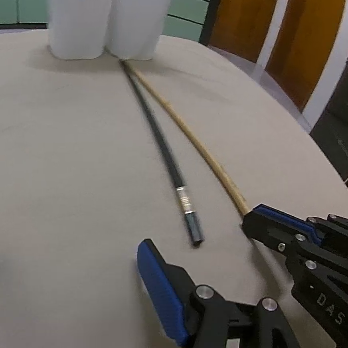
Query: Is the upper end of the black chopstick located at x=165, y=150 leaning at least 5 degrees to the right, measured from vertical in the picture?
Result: no
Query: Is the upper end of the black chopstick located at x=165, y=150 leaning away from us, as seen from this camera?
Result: yes
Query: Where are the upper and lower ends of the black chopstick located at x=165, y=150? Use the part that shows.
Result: x=120, y=60 and x=199, y=245
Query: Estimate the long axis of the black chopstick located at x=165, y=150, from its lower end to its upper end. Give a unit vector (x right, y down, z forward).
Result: x=-0.31, y=-0.76, z=0.57
